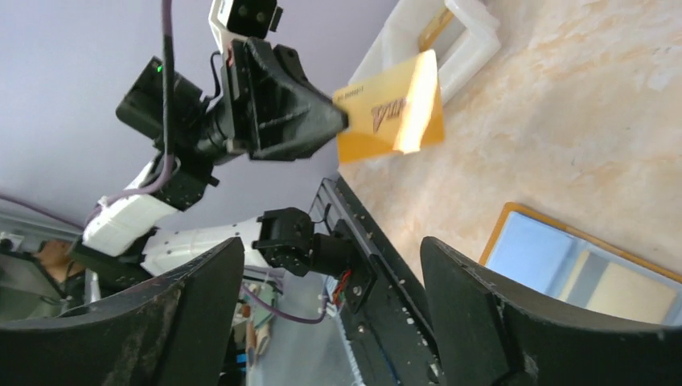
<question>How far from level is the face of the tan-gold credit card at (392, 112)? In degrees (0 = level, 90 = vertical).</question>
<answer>28°</answer>
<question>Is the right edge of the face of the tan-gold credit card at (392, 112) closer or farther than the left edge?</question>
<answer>closer</answer>
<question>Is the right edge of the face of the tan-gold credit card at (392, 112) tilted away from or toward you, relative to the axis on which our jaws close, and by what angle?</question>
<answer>46° toward</answer>
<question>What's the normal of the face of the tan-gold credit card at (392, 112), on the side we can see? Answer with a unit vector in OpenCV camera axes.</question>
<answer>(-0.71, -0.03, -0.71)</answer>
